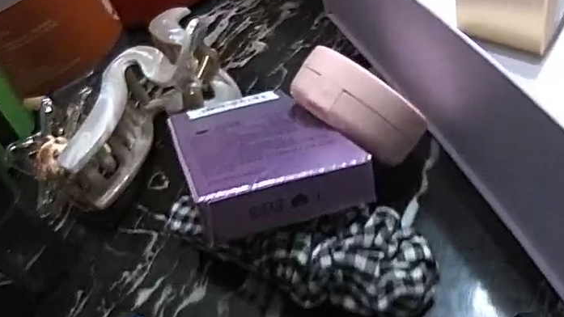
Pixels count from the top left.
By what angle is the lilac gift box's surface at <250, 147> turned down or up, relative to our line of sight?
up by 68°
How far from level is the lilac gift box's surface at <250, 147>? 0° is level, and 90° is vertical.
23°
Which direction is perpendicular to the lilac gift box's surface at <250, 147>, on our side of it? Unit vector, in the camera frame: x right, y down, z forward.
[-0.16, -0.90, -0.40]
